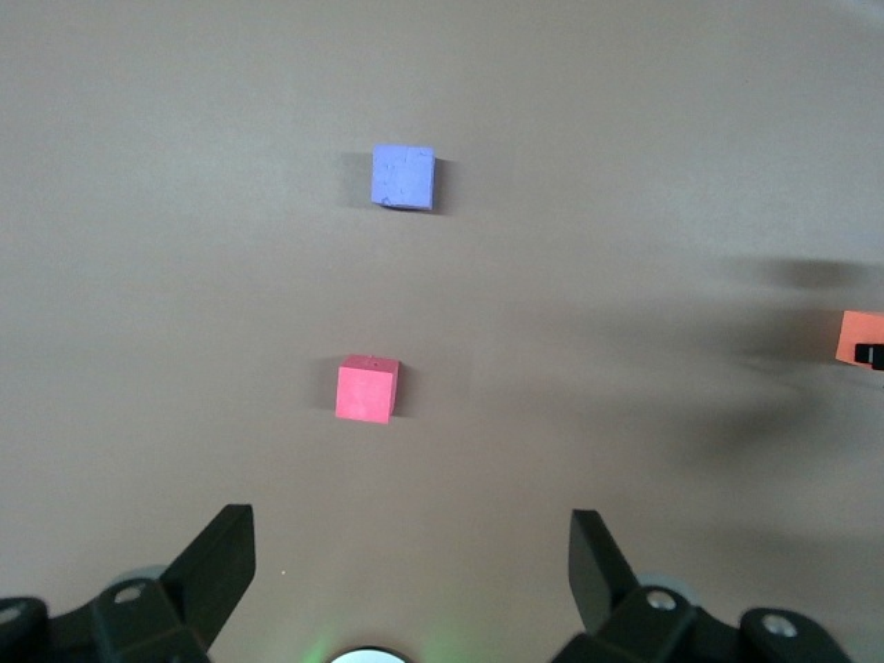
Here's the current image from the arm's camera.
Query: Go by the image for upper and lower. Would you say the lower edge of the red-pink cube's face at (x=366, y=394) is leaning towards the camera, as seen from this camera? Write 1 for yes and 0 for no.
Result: 0
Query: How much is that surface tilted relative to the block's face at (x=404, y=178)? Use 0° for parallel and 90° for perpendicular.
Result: 3°
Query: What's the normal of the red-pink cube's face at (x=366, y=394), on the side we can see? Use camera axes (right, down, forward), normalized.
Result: (-0.05, 0.16, -0.99)
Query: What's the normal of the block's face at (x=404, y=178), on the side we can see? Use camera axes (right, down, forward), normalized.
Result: (-0.01, 0.17, -0.99)
